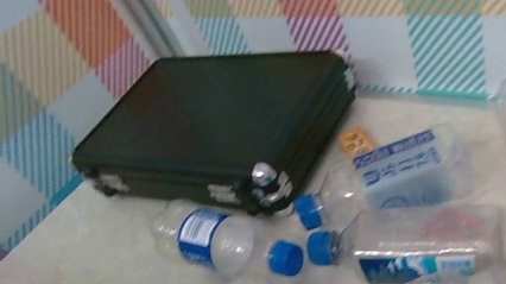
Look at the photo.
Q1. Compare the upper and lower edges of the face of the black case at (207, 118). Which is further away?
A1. Upper.

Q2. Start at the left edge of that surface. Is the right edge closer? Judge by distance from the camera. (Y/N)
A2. Y

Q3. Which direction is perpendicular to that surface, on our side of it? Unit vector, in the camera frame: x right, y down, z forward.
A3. (-0.42, -0.74, -0.52)

